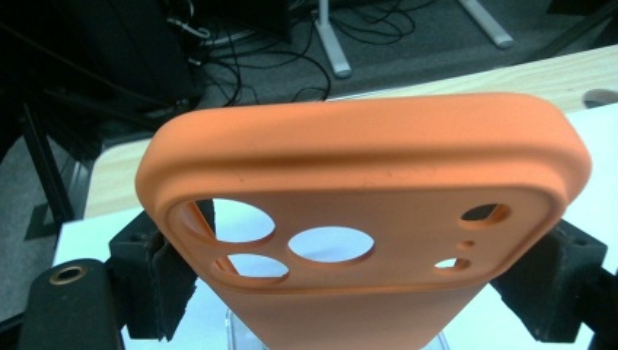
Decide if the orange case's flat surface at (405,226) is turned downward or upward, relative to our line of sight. Down.
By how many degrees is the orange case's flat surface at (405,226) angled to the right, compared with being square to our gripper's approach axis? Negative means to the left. -1
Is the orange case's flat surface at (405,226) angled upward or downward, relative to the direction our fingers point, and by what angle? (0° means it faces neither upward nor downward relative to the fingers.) 30° down.
